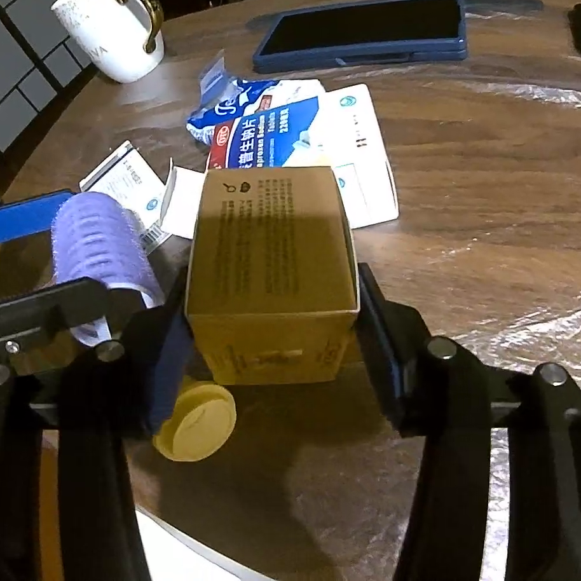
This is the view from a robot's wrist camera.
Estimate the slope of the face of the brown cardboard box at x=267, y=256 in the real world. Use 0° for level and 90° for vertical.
20 degrees
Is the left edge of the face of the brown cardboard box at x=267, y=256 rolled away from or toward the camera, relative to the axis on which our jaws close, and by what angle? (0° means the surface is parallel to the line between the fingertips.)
1 degree away from the camera
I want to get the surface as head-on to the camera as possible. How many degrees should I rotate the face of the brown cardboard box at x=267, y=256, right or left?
Turn it 3 degrees right
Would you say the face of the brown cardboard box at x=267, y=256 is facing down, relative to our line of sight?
No
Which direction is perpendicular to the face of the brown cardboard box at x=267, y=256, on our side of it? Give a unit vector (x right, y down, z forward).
(0.01, -0.51, -0.86)
